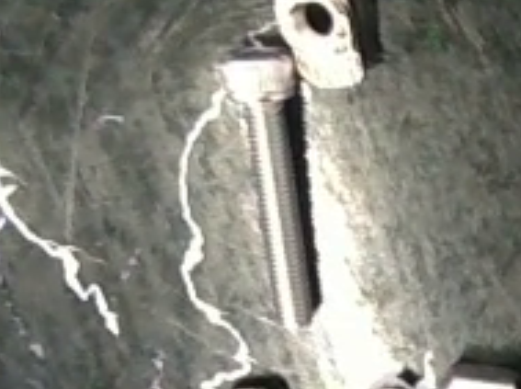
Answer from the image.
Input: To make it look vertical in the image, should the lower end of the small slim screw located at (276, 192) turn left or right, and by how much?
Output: turn it 9° left
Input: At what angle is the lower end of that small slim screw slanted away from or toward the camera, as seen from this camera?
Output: 22° away from the camera
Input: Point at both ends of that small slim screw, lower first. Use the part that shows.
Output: (298, 332) and (253, 47)
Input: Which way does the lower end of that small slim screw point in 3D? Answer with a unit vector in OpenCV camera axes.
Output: (0.13, 0.92, 0.36)
